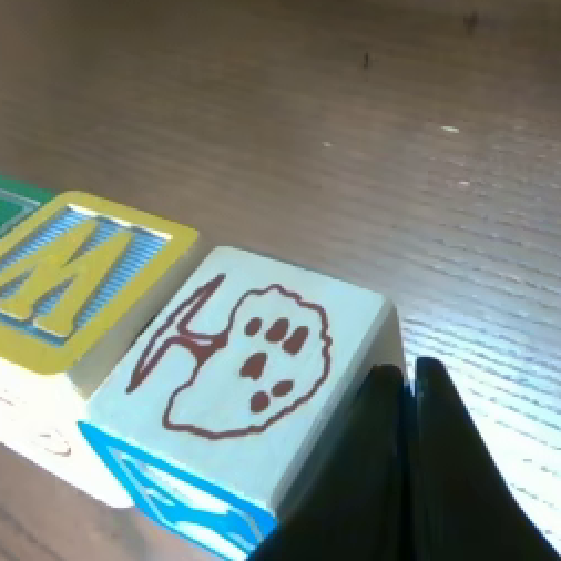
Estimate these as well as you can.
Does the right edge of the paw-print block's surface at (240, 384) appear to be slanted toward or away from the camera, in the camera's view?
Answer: toward
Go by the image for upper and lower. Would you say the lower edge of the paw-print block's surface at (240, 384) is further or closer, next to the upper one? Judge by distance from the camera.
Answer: closer
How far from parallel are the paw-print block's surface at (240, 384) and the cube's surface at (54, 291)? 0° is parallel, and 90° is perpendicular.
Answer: 5 deg
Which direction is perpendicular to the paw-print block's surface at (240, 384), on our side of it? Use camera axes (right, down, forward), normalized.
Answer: [-0.22, -0.63, -0.75]
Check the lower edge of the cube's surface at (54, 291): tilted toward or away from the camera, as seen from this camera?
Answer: toward
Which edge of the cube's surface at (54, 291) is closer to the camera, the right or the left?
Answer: right
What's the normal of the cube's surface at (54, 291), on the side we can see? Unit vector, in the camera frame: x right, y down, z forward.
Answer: [-0.23, -0.69, -0.68]
